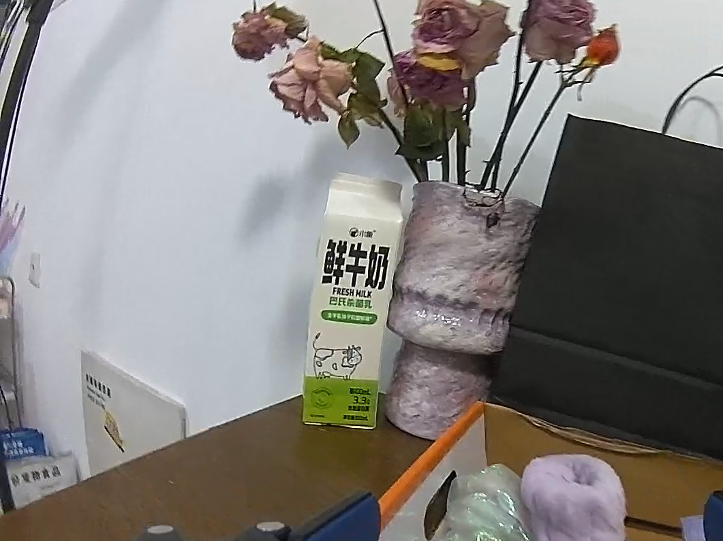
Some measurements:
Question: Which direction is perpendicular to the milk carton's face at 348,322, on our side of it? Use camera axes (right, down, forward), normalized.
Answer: x=0.07, y=0.09, z=-0.99

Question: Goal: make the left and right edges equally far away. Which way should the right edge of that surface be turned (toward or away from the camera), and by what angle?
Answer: Turn it toward the camera by 3°.

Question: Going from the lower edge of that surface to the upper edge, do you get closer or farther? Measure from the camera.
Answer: Closer.

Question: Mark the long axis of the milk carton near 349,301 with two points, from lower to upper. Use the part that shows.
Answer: 333,425 and 373,178

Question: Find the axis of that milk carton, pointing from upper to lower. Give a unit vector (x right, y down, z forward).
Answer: x=-0.17, y=0.98, z=0.06

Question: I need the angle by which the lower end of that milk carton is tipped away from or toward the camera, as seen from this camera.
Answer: Away by 8°.

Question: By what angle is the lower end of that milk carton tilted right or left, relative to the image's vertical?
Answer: Left by 9°.

